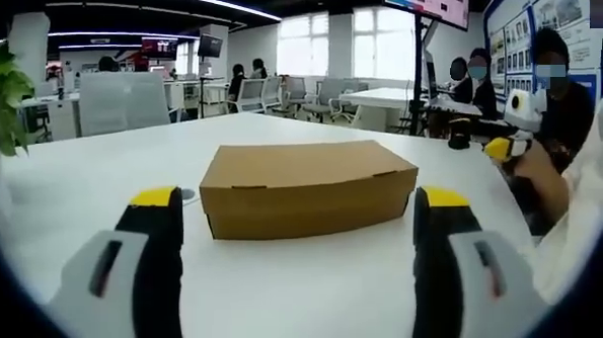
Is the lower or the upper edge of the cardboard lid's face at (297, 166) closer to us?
lower
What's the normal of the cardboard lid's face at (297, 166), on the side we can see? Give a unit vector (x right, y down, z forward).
x=0.02, y=-0.91, z=-0.42
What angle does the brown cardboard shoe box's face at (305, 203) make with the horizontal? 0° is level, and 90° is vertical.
87°
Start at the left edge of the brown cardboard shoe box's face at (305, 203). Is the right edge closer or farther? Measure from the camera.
farther
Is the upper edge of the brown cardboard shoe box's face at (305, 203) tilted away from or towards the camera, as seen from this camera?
towards
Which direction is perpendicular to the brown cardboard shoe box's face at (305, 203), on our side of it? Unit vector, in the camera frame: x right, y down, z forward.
x=0.18, y=0.48, z=-0.86
